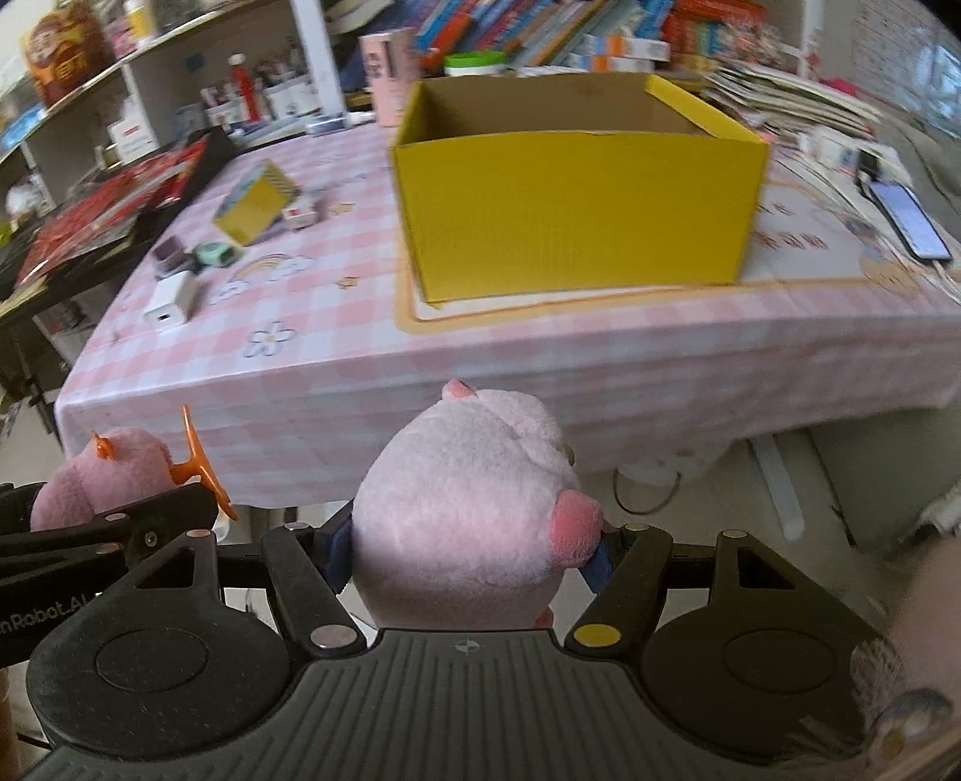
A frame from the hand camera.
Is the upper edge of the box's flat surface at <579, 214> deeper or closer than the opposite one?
Closer
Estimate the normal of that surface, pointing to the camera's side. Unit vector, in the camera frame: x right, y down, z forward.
[0.04, 0.78, -0.62]
